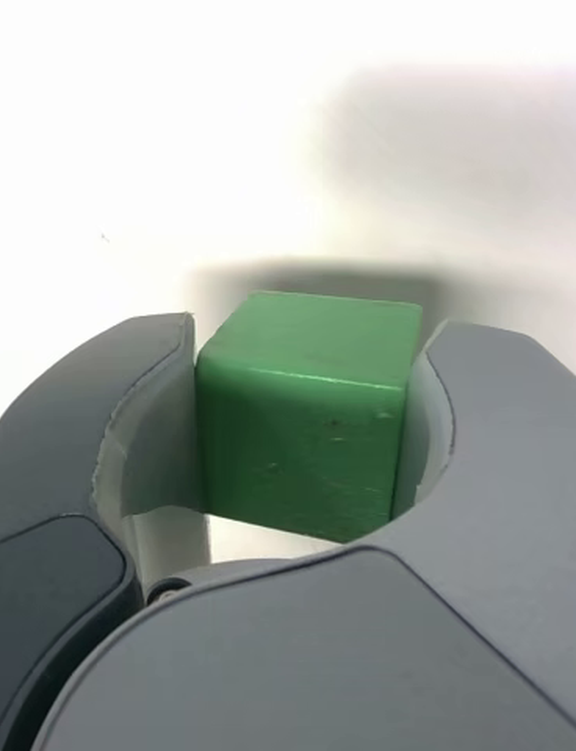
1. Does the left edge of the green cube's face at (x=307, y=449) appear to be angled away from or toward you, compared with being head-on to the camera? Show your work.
Normal (right, down, forward): x=-0.16, y=0.45, z=-0.88
Result: away from me
